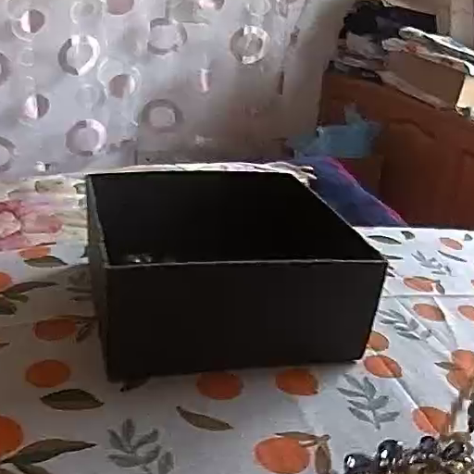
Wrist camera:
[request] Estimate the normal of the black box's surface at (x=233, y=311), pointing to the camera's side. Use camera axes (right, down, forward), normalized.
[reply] x=0.27, y=0.42, z=-0.87
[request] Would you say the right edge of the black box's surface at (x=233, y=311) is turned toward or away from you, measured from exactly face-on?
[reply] Away from me.
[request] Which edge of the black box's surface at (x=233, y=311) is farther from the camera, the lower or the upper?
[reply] The lower edge.
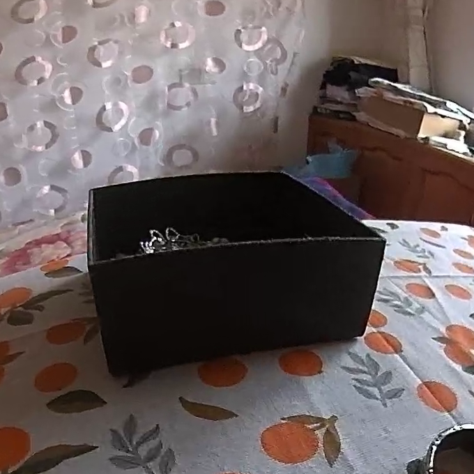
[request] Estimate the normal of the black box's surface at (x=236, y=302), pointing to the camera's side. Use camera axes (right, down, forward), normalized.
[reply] x=0.27, y=0.39, z=-0.88
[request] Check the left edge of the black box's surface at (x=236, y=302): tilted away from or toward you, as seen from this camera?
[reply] Toward me.
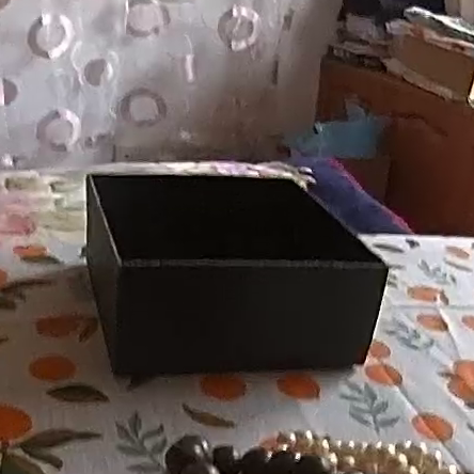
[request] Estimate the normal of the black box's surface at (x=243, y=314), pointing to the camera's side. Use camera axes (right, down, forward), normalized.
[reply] x=0.28, y=0.42, z=-0.87
